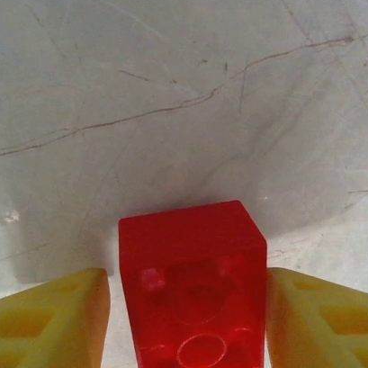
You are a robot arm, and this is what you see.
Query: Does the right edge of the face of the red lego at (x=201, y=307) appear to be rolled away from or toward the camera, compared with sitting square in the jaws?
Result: Away from the camera.
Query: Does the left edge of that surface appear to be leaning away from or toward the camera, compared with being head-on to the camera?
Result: Toward the camera.
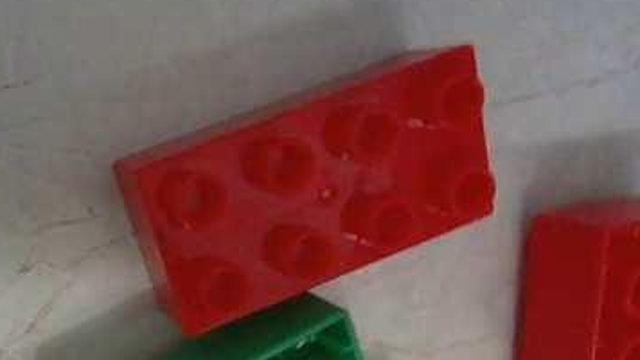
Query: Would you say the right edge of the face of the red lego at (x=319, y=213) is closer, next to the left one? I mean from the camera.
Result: No.
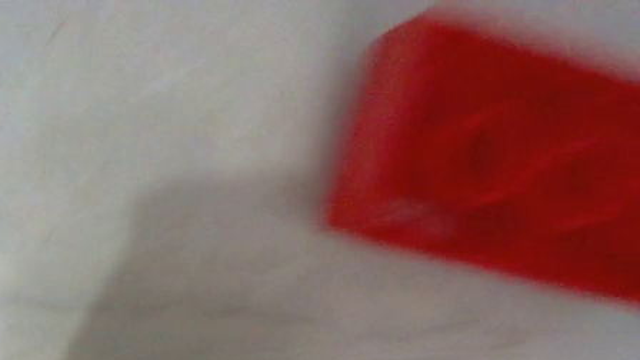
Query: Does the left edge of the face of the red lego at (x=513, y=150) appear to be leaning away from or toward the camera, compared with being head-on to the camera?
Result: Toward the camera.
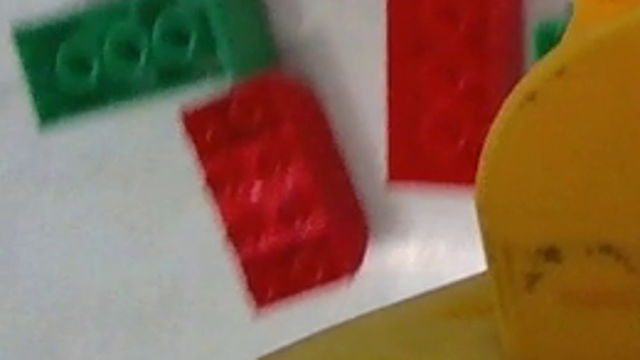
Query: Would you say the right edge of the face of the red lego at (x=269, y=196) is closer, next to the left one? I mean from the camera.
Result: Yes.
